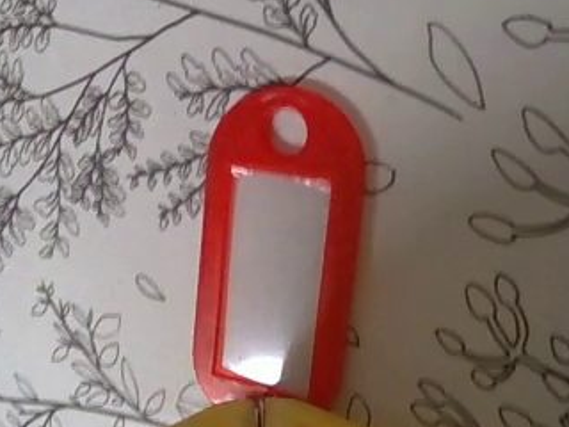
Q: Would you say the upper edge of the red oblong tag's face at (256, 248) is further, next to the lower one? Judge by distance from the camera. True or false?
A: False.
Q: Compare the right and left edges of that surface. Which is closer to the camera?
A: Right.
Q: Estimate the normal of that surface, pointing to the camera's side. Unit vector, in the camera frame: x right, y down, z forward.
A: x=-0.43, y=0.20, z=-0.88
